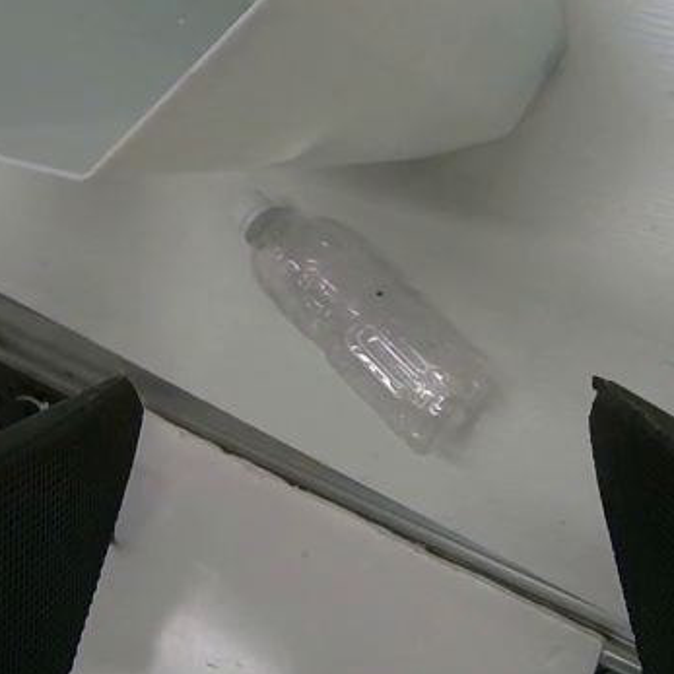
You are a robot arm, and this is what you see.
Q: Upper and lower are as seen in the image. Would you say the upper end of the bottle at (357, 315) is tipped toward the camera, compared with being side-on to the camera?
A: No
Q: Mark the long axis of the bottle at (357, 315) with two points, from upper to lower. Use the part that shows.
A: (246, 202) and (467, 427)
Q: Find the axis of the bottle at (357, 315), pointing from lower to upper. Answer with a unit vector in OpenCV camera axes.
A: (-0.62, -0.66, 0.43)
